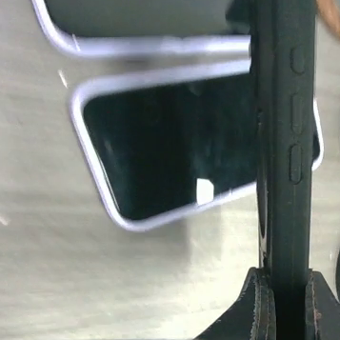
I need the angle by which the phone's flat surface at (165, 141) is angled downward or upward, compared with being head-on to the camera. 5° up.
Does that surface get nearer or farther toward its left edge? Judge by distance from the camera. Nearer.
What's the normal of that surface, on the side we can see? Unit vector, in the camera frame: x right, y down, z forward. x=0.33, y=-0.02, z=-0.94
